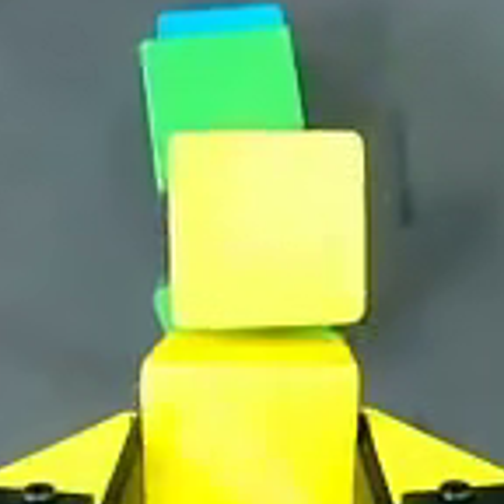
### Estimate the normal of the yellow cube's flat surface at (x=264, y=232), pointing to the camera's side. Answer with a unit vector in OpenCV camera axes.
x=0.08, y=0.04, z=-1.00

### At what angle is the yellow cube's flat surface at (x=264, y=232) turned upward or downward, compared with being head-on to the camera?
1° downward

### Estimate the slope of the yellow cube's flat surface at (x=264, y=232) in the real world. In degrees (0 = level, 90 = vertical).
2°

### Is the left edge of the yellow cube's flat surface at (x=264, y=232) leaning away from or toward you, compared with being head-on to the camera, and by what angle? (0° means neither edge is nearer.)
5° toward me

